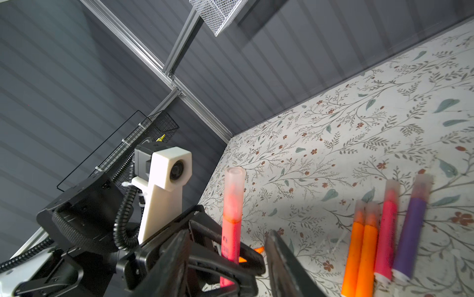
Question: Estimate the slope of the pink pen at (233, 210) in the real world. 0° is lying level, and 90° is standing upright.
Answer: 40°

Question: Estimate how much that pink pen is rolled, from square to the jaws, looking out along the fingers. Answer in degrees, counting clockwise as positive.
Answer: 3

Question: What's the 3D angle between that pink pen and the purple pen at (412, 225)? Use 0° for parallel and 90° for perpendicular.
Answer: 45°

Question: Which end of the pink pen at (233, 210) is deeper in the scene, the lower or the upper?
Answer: the lower end

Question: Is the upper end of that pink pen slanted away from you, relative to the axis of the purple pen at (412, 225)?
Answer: no

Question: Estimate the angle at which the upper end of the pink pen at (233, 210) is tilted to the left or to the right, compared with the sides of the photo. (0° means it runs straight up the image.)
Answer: 4° to the right

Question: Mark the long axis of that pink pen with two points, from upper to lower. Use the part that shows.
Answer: (236, 166) and (229, 263)

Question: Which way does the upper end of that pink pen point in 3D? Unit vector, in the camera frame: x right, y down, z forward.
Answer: [0.07, -0.97, -0.24]

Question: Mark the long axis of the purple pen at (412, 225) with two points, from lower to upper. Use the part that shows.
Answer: (400, 280) and (423, 173)

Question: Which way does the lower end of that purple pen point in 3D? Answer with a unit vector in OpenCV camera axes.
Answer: [-0.55, 0.77, -0.33]

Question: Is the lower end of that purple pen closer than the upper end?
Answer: yes

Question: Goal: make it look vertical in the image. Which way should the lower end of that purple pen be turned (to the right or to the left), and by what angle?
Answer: turn it 12° to the right

